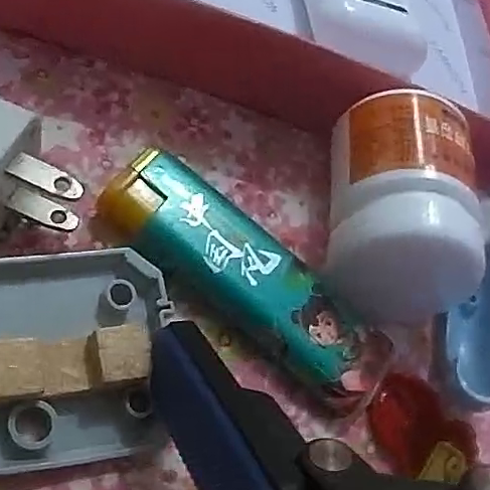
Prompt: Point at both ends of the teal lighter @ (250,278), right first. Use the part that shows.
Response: (375,389) and (119,170)

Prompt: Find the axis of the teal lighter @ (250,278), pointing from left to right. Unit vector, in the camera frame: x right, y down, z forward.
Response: [0.78, 0.63, 0.02]

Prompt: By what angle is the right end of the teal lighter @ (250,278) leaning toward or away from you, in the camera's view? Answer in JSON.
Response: {"direction": "away", "degrees": 4}

